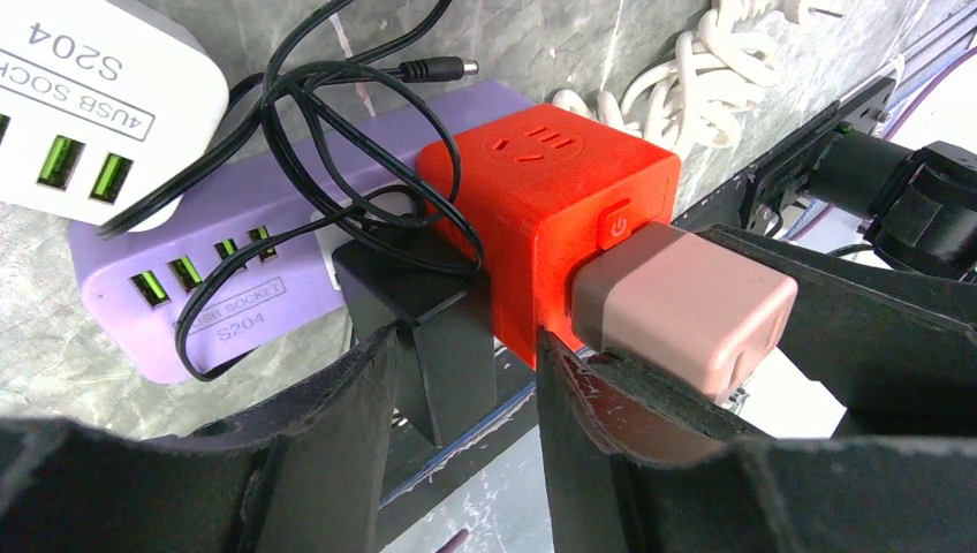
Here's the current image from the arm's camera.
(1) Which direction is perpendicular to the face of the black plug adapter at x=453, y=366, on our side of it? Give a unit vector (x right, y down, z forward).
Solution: x=0.66, y=0.43, z=-0.61
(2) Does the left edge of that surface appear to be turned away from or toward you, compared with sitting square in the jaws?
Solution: toward me
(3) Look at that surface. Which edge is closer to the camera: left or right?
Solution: the left edge
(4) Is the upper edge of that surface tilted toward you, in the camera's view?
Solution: yes
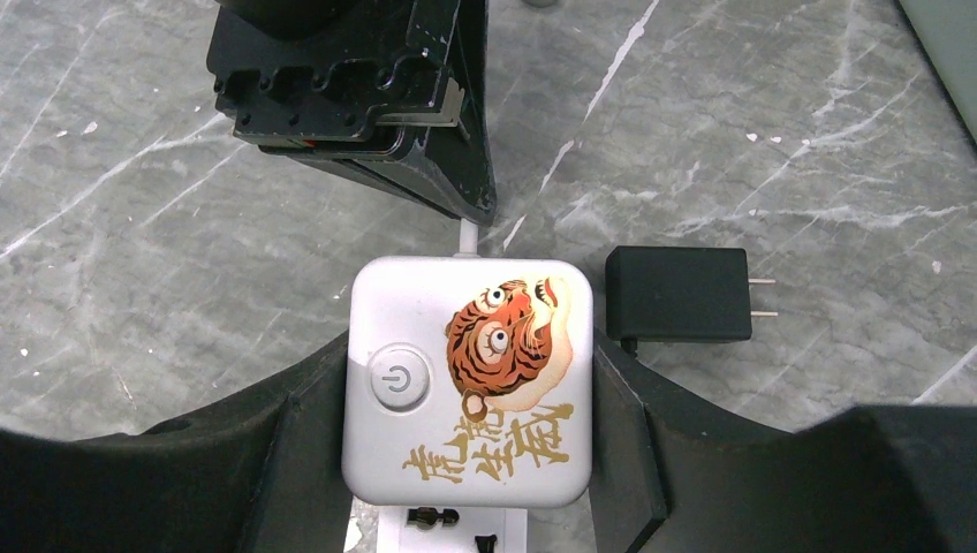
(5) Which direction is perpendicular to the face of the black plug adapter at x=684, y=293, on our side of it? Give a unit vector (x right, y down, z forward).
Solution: x=-0.03, y=-0.18, z=-0.98
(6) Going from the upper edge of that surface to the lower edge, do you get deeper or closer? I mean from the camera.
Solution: closer
